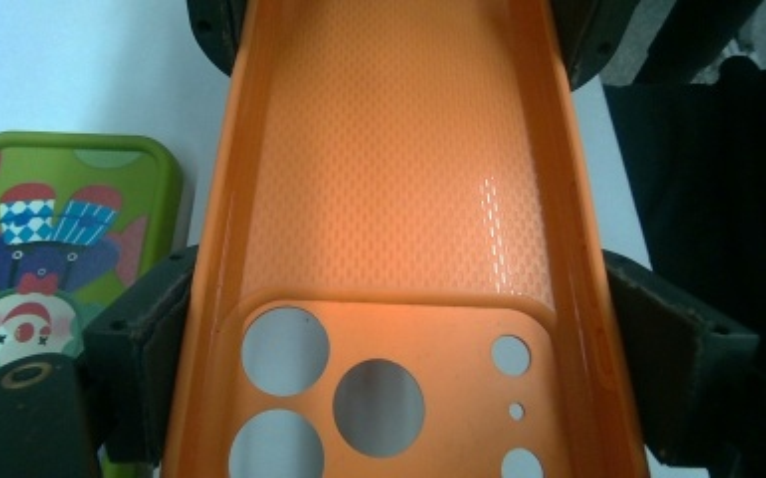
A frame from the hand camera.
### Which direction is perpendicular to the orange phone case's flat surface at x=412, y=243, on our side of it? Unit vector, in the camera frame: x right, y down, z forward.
(0.09, -0.36, -0.93)

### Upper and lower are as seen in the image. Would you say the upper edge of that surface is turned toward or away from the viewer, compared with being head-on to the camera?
Away

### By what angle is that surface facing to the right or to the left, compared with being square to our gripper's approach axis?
2 deg right

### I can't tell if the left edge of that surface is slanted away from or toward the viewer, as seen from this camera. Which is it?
Toward

